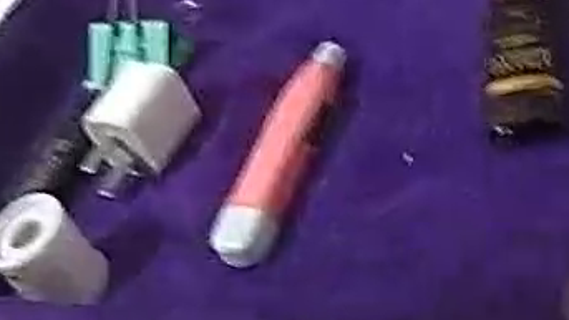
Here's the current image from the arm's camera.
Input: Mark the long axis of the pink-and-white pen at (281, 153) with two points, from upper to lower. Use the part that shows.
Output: (335, 41) and (230, 266)
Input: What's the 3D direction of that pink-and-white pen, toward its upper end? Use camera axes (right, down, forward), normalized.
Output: (0.35, -0.75, 0.56)
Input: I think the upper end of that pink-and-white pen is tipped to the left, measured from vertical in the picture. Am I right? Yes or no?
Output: no
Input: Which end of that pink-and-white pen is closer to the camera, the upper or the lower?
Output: the lower end
